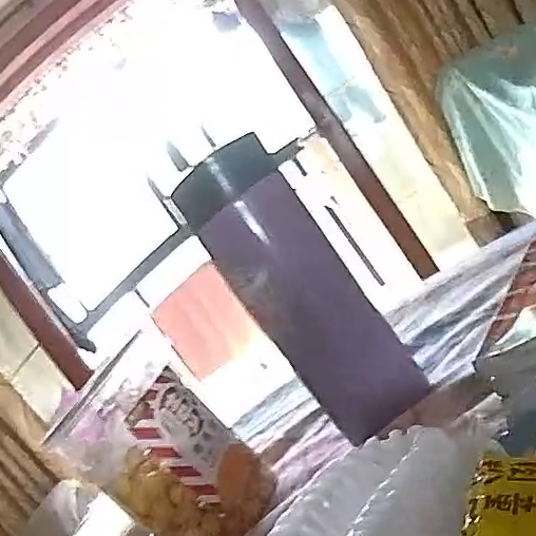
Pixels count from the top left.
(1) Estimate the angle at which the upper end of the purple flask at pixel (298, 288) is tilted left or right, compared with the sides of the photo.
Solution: Left by 34°
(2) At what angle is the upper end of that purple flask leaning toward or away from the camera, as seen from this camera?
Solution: Toward by 4°
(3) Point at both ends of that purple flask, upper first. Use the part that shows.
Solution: (211, 153) and (391, 423)
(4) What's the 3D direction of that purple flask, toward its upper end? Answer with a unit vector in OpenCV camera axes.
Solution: (-0.57, -0.82, 0.00)
